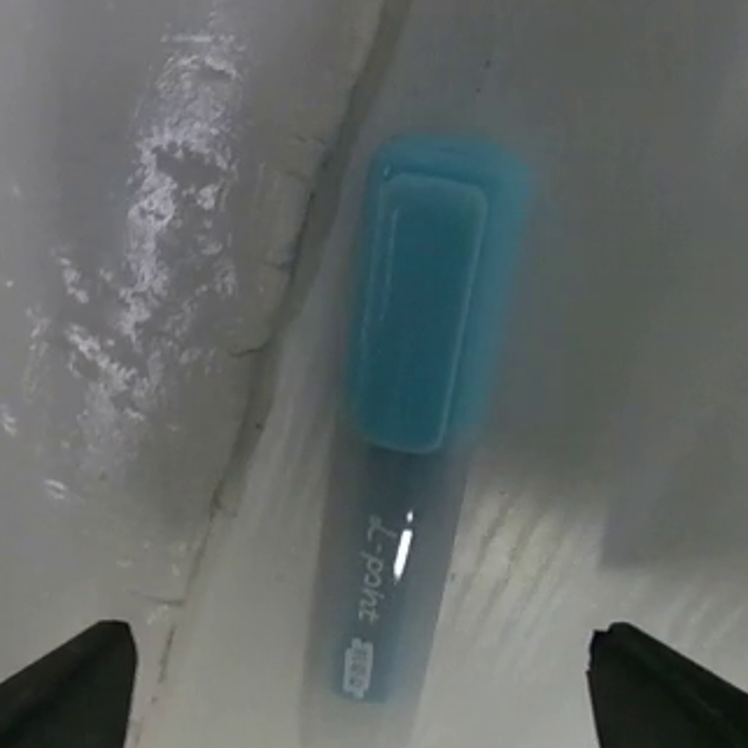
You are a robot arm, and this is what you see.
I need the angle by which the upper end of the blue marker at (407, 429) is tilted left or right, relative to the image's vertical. 10 deg right
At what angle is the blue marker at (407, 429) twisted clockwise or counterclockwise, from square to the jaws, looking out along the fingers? 8 deg clockwise
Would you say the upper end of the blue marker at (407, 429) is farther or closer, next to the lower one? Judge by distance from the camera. Closer
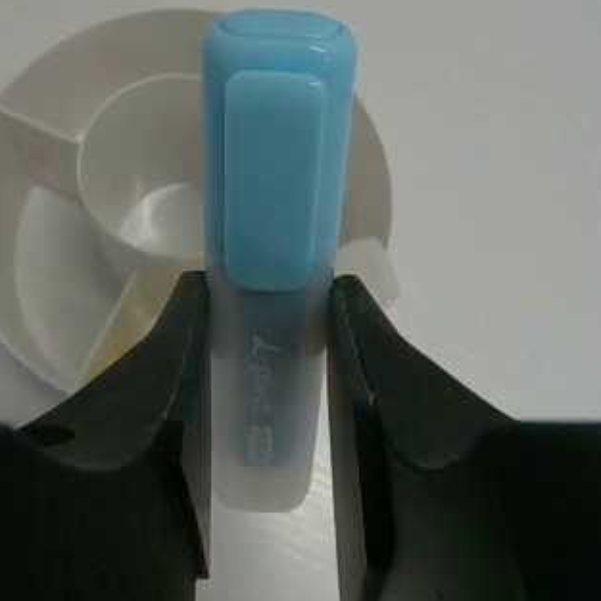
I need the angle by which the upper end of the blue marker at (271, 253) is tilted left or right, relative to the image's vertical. 1 deg right
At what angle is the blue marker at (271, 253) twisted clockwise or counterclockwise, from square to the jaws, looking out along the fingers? 2 deg clockwise
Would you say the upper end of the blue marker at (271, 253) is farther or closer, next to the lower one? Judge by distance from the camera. Closer
